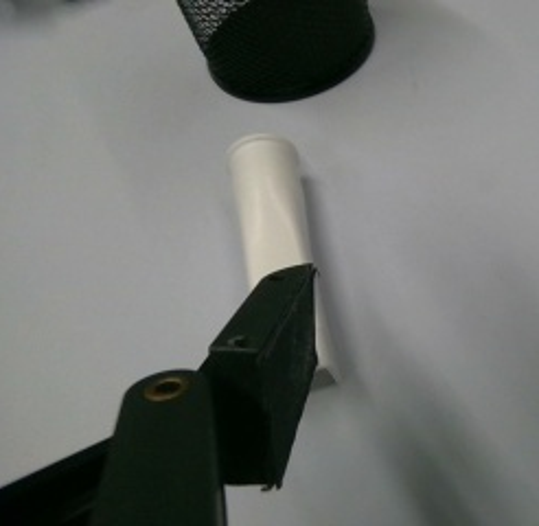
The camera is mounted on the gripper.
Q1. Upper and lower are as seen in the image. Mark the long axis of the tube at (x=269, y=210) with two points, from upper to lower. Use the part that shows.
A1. (x=260, y=134) and (x=278, y=284)

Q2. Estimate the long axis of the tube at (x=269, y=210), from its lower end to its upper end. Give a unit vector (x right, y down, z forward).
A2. [-0.10, -0.90, 0.43]

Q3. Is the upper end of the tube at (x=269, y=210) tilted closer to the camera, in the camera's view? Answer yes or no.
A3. no

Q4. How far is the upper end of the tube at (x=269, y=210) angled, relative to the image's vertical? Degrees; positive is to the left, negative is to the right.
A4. 7

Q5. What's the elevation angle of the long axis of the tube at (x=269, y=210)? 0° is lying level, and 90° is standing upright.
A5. 8 degrees

